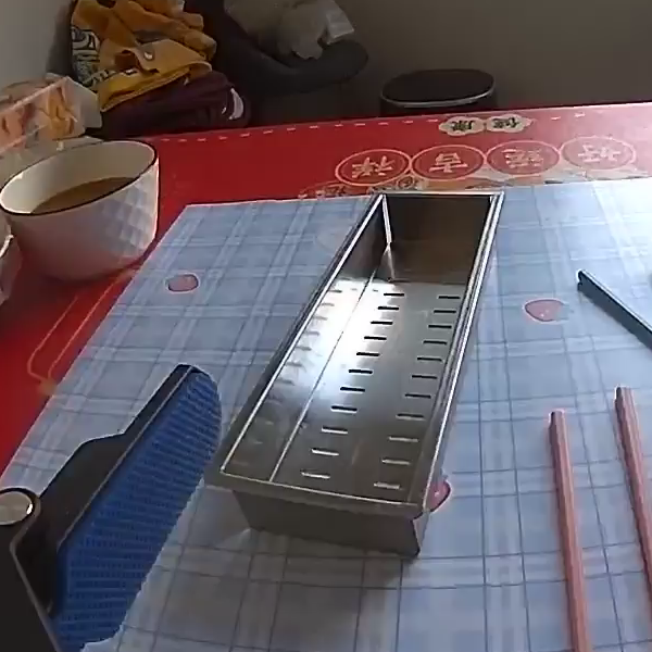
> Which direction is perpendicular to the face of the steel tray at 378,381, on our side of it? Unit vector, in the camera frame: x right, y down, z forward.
(-0.18, -0.80, -0.58)
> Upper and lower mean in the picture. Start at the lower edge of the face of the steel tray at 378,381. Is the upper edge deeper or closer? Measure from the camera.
deeper
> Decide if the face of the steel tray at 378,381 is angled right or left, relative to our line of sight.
left
